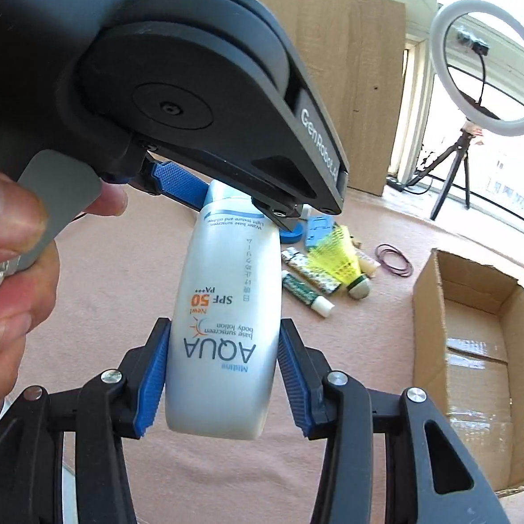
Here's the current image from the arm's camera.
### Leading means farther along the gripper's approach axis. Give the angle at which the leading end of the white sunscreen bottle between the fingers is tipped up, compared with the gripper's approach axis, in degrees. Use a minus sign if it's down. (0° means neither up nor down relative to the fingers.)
45

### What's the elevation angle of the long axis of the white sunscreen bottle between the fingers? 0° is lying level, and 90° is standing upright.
18 deg

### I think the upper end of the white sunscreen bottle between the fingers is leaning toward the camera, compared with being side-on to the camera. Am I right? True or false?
false

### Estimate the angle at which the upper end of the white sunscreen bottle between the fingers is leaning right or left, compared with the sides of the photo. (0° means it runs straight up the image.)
6 deg right

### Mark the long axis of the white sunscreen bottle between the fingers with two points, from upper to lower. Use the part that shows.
x=239, y=182 and x=212, y=437

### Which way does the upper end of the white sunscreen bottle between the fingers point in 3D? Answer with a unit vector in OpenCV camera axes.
[0.03, -0.87, 0.49]

